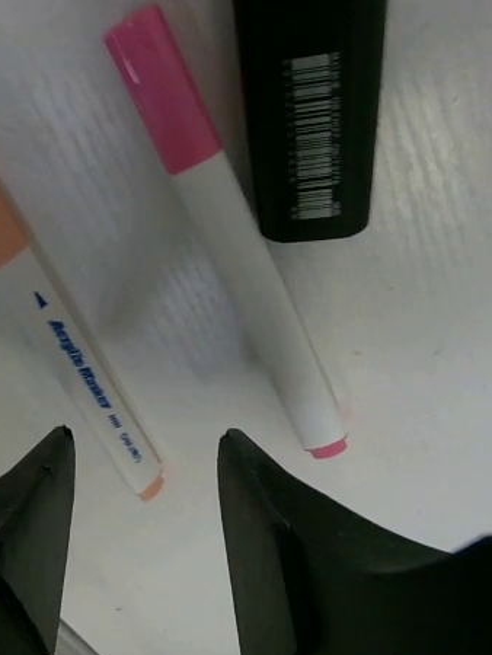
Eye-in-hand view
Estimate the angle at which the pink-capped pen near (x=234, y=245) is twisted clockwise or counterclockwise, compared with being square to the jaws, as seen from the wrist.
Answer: CCW by 29°.
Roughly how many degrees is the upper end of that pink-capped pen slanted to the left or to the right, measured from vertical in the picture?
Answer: Left by 26°.
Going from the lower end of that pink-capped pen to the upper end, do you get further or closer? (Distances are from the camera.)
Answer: Closer.
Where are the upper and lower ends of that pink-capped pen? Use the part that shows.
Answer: (x=124, y=17) and (x=334, y=455)
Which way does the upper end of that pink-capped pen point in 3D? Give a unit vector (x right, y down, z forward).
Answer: [-0.39, -0.76, -0.52]
